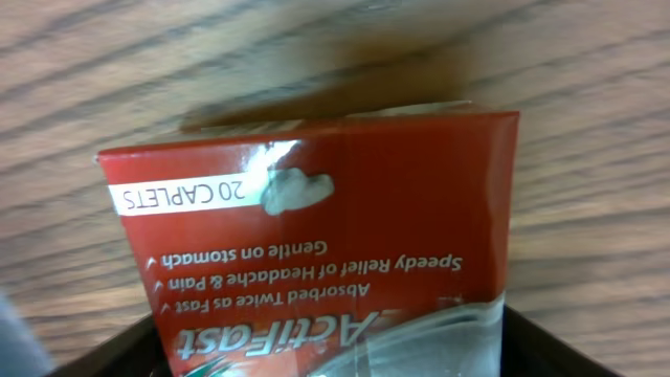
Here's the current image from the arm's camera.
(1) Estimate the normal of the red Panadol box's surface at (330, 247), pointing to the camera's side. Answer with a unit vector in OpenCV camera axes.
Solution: x=0.00, y=0.29, z=-0.96
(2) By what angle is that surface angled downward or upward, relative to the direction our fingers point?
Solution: upward by 8°
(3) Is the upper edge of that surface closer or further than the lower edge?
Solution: closer
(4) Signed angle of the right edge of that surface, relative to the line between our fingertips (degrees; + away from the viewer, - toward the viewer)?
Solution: 0
